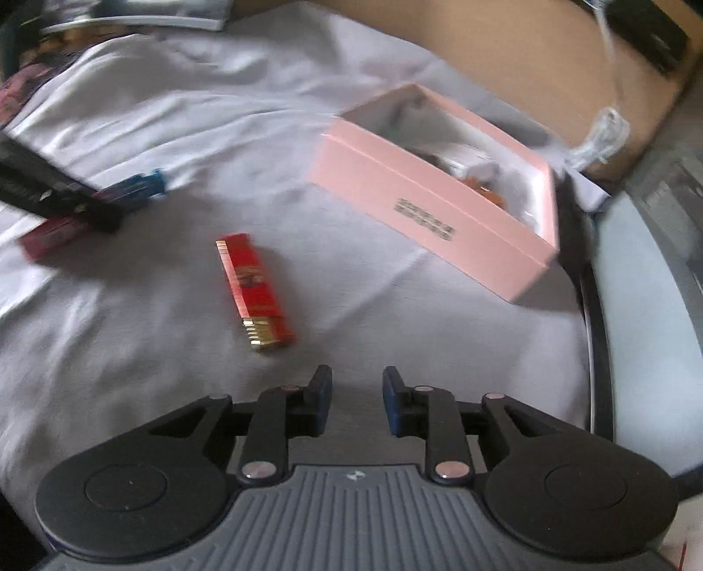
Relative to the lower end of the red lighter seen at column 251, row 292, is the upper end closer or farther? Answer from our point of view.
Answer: Farther
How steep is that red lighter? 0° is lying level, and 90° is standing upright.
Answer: 1 degree
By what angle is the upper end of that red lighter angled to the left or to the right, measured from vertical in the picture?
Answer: Left by 22 degrees
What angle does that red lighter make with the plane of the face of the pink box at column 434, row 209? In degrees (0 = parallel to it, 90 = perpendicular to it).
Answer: 33 degrees
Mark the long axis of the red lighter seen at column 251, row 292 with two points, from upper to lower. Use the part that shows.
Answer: column 229, row 234 and column 276, row 349
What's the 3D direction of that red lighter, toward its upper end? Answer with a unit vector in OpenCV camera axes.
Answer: x=-0.47, y=-0.78, z=0.41
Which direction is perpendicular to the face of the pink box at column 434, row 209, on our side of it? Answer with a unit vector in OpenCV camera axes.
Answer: x=-0.44, y=0.60, z=-0.67
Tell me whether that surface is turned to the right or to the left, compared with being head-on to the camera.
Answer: Left
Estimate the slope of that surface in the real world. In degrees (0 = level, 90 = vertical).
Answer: 88 degrees
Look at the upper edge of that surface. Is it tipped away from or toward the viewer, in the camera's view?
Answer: Toward
